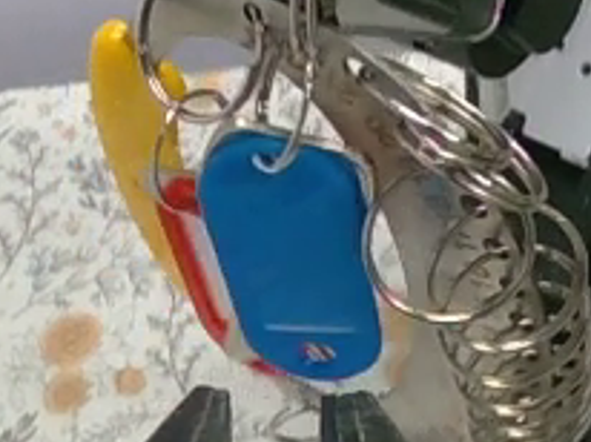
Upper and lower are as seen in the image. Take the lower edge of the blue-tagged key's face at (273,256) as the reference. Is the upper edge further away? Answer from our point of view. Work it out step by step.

Normal (right, down, forward): x=-0.17, y=0.37, z=-0.91
Result: No.

